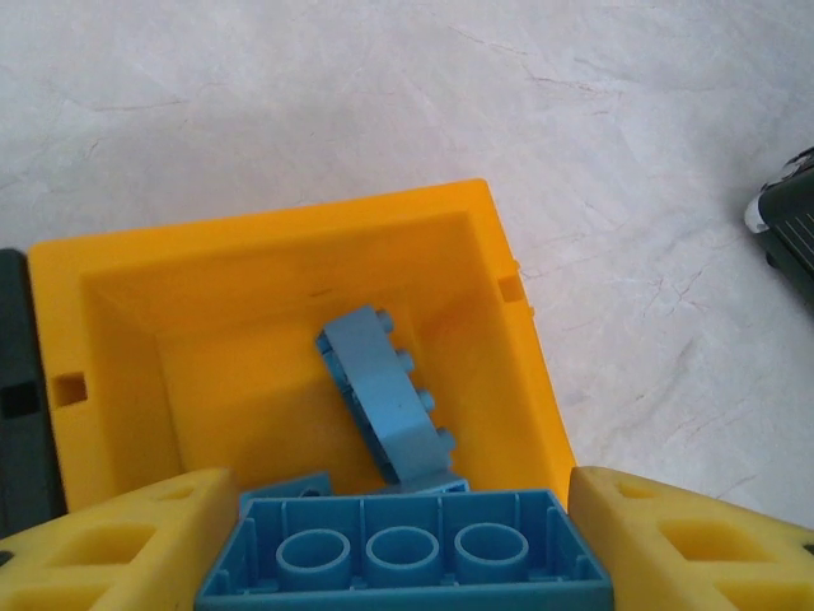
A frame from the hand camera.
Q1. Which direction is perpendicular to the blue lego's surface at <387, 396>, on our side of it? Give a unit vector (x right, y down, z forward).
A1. [0.23, -0.23, -0.94]

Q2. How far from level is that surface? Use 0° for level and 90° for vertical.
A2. 1 degree.

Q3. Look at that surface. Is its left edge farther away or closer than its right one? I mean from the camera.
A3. Closer.

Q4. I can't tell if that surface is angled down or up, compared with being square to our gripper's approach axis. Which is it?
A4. Up.

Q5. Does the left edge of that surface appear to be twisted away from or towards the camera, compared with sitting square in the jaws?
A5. Towards.

